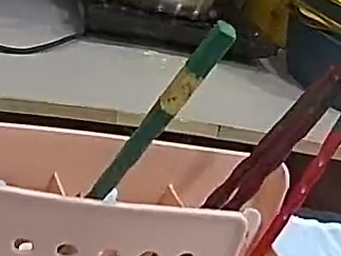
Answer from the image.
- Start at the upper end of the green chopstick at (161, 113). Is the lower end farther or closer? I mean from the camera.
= Farther
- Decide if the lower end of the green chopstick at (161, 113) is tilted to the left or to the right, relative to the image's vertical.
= To the left
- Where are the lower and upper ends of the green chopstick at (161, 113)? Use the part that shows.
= (91, 200) and (230, 25)
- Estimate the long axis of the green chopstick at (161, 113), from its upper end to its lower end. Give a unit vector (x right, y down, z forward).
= (-0.53, 0.63, 0.57)
